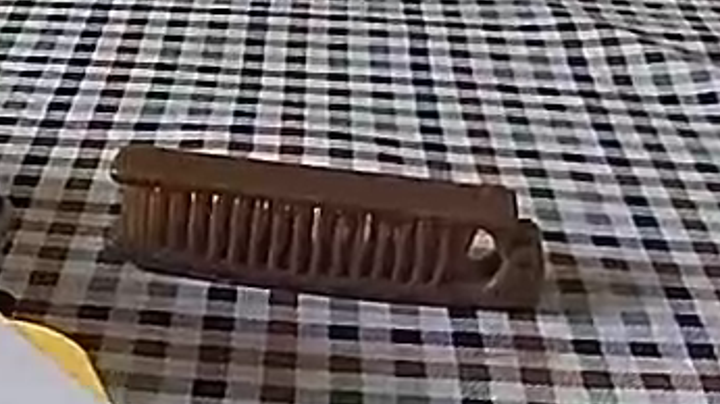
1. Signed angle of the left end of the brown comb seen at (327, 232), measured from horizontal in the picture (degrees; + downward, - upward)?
-7
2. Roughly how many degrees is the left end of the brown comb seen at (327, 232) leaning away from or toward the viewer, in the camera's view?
away by 2°
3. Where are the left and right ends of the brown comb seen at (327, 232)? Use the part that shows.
(109, 204) and (544, 258)
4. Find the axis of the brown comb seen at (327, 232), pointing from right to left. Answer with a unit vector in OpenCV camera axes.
(-0.99, -0.12, 0.01)
